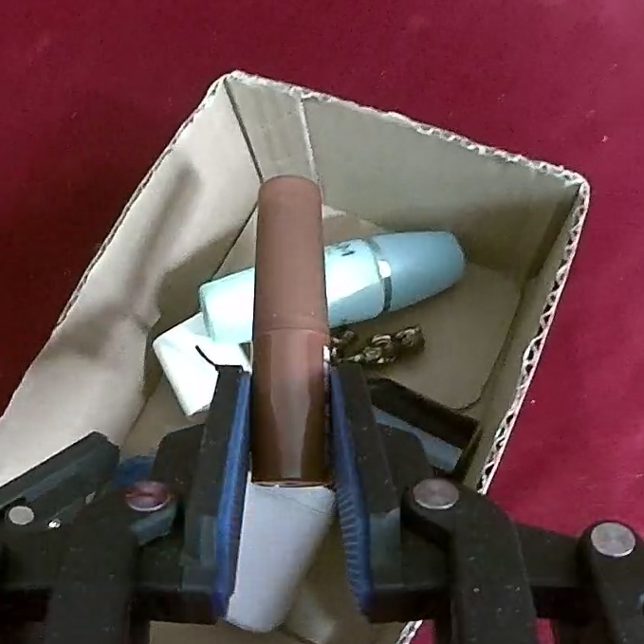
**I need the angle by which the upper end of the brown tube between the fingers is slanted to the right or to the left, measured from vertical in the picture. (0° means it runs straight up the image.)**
1° to the right

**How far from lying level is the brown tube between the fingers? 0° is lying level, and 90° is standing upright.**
7°

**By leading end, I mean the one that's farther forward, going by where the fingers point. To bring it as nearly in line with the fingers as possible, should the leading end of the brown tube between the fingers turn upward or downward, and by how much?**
turn it 39° downward

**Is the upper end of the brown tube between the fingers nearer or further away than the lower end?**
further away

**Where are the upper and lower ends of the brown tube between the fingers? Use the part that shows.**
(293, 176) and (288, 484)

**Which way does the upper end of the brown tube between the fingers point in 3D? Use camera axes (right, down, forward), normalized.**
x=-0.01, y=-0.89, z=0.45

